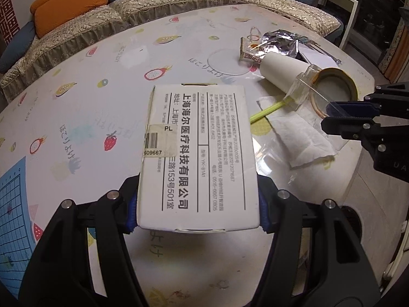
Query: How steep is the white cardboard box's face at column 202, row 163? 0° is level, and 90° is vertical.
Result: 8 degrees.
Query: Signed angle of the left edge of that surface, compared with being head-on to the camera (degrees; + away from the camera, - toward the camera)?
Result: -1
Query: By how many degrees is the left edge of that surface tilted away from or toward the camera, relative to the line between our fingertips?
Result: 0 degrees.
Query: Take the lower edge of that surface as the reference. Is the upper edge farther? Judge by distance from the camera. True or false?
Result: True.
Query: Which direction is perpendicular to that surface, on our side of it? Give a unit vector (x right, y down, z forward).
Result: [0.04, -0.31, -0.95]
